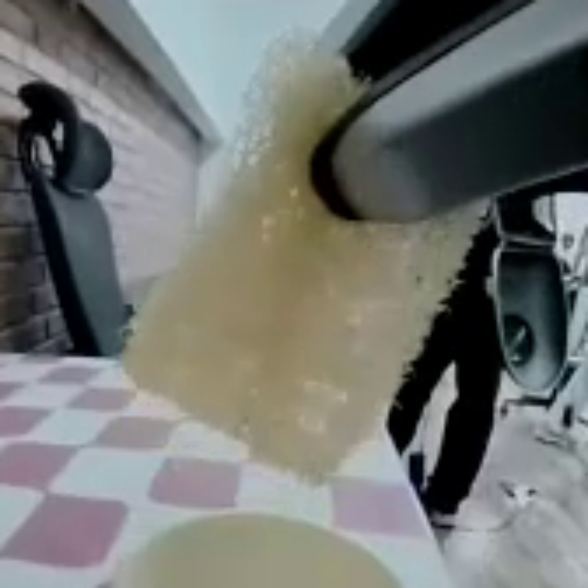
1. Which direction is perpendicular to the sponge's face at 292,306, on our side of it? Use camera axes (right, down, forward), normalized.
(0.30, 0.29, -0.91)
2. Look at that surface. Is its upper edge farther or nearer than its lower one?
Nearer
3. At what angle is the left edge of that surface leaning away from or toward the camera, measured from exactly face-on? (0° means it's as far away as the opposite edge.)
Toward the camera by 18 degrees
